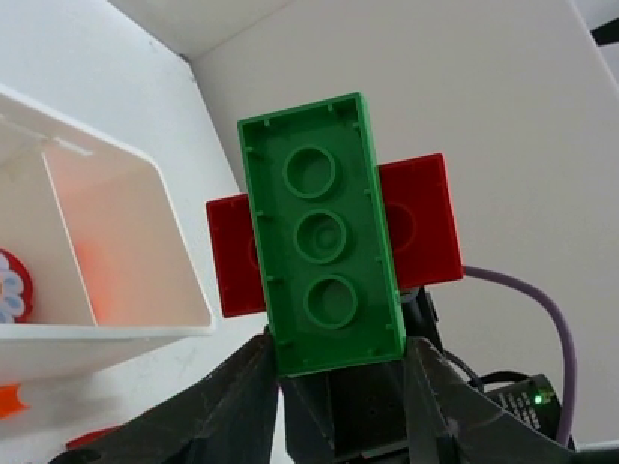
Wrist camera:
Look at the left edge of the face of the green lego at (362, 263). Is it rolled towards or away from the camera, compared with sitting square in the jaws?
away

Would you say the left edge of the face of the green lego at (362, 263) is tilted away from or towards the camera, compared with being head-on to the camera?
away

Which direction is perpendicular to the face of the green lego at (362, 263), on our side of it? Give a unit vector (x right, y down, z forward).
[-0.27, -0.07, -0.96]

